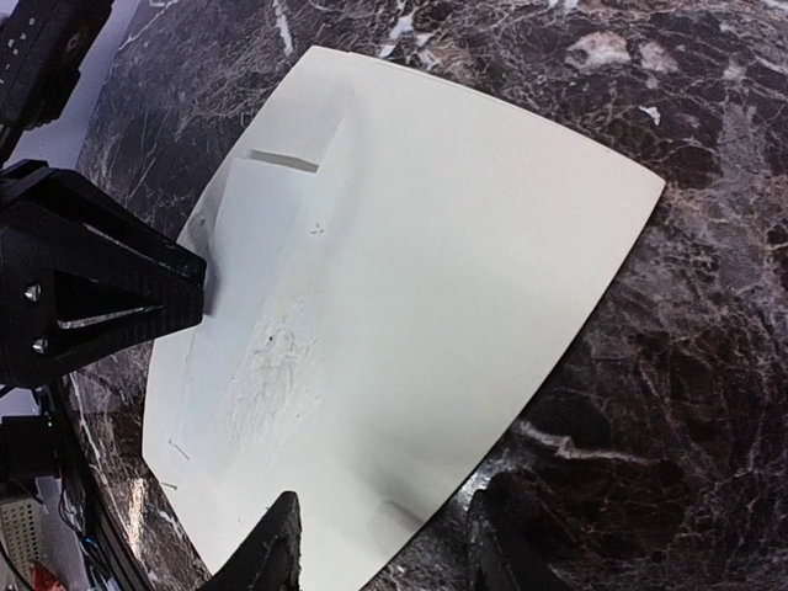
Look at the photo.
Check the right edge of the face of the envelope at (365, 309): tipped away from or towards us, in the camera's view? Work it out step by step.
Normal (right, down, forward): [-0.54, -0.09, -0.84]
Result: towards us
